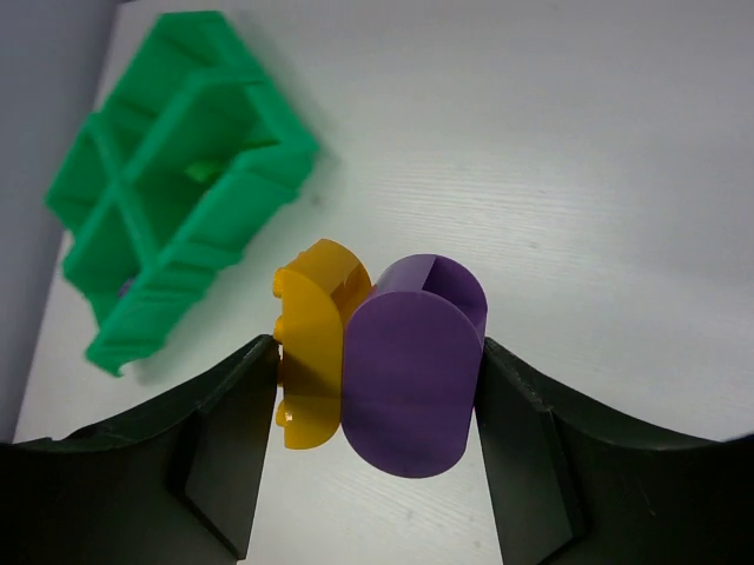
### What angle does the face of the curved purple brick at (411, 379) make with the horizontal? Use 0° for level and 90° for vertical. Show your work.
Normal (right, down, forward): [-0.22, 0.30, -0.93]
Up: [-0.52, -0.14, -0.84]
Result: 31 deg

